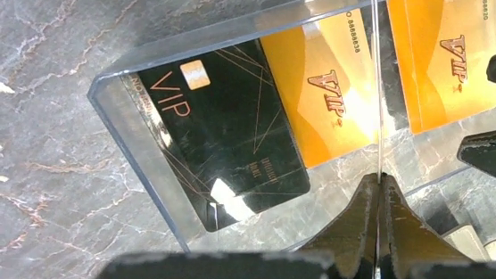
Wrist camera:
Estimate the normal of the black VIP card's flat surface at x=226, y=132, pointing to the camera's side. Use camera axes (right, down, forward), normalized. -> (0.11, 0.36, -0.93)
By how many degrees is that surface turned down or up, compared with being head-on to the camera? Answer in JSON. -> {"direction": "down", "degrees": 20}
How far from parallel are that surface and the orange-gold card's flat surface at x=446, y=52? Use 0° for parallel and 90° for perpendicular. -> 2°
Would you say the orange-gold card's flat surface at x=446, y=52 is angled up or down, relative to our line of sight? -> down
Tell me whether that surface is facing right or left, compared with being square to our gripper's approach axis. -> right
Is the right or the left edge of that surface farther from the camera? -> the right edge
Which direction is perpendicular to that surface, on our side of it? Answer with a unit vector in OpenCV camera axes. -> (0.08, 0.35, -0.93)
